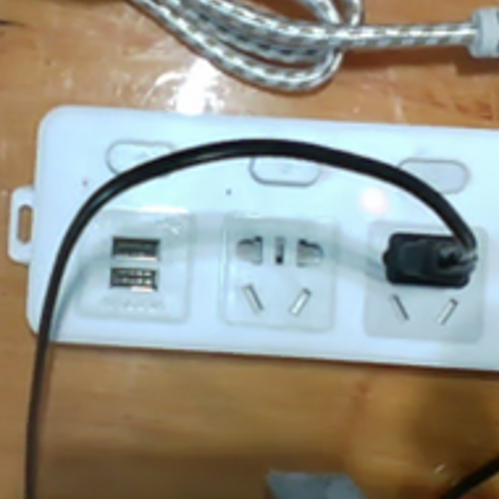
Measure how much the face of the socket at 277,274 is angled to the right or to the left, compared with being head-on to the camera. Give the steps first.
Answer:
Normal (right, down, forward): x=0.09, y=0.04, z=-1.00
Result: right by 6 degrees
